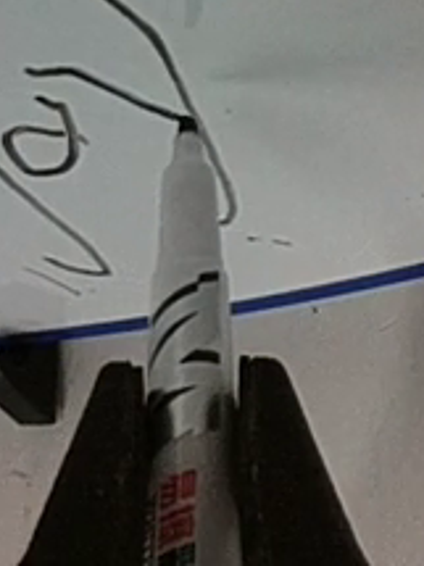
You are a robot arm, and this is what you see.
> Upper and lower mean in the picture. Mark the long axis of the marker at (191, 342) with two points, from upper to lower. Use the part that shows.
(191, 119) and (192, 565)
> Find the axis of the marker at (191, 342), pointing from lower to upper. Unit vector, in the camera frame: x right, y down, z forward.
[-0.02, -0.61, 0.79]
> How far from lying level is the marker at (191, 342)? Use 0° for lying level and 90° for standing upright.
34°
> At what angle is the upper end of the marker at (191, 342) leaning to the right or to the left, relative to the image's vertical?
0°
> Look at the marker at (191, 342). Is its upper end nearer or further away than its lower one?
Further away
